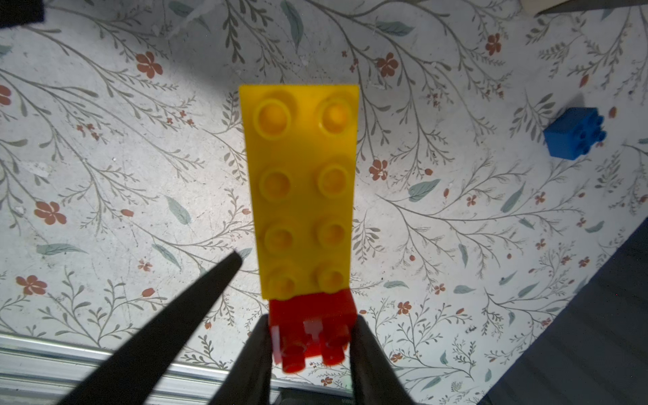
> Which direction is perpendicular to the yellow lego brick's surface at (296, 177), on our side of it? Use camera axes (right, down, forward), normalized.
(0.32, 0.34, -0.88)
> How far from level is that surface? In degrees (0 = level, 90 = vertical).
6 degrees
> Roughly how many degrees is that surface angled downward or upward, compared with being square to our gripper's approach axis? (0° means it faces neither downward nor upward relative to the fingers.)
7 degrees upward
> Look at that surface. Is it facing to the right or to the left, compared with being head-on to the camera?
To the right
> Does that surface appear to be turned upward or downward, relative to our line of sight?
Downward
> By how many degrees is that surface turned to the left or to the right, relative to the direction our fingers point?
17 degrees to the right
